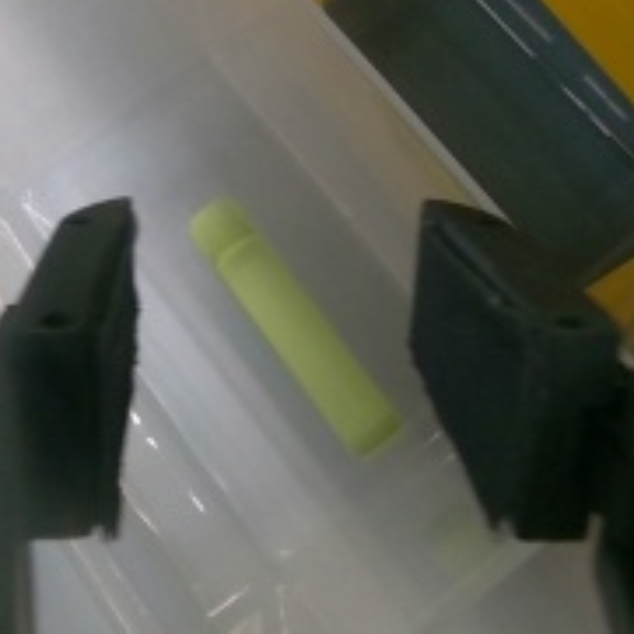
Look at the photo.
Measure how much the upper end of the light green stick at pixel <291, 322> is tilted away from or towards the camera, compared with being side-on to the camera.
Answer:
1 degree away
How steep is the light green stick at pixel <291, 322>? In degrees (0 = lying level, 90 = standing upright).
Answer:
1 degree
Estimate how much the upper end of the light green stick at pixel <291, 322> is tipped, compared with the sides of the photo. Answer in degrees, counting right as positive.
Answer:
-36
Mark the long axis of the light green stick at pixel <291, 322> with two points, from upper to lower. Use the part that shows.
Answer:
<205, 205> and <382, 446>
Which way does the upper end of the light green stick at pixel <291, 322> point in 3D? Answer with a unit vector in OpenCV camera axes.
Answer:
x=-0.59, y=-0.80, z=0.01
